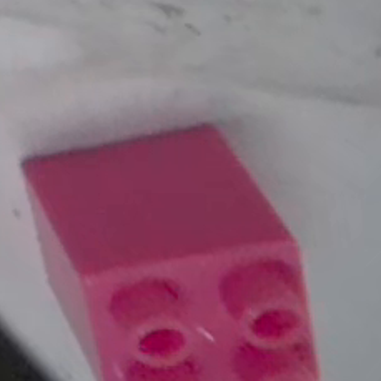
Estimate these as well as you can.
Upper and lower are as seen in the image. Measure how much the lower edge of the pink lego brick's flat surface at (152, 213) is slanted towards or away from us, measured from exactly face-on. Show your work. Normal (right, down, forward): (-0.03, -0.59, -0.80)
Result: 36 degrees towards us
